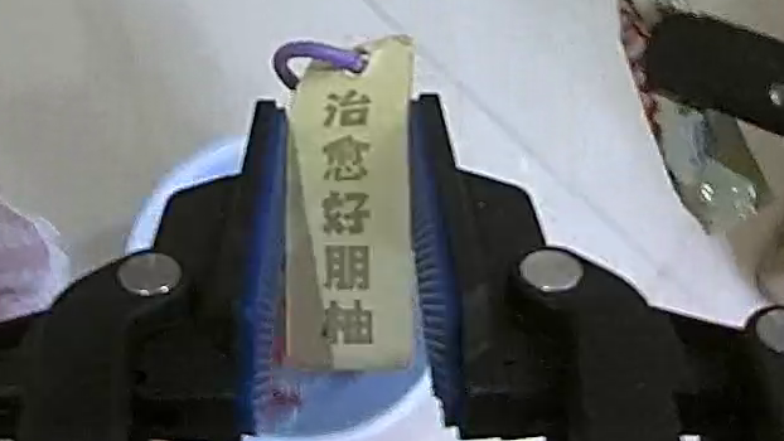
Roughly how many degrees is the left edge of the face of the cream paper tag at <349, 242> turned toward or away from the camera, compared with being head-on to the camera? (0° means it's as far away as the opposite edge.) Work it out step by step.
Normal (right, down, forward): (-0.06, -0.02, -1.00)
Result: 6 degrees away.
